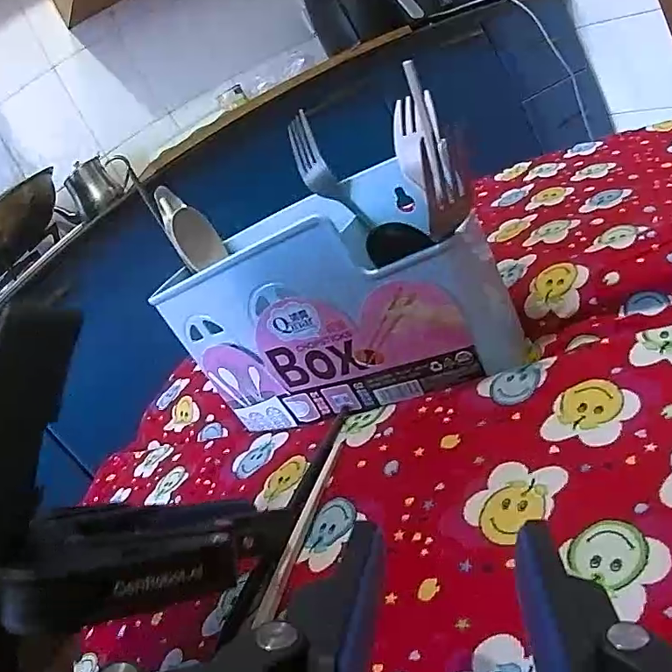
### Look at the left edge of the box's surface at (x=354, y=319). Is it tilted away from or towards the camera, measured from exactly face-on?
Away.

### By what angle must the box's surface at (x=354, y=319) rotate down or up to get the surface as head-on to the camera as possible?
Turn it 32 deg up.

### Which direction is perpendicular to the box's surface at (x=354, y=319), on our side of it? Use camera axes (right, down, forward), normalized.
x=-0.28, y=0.54, z=-0.79

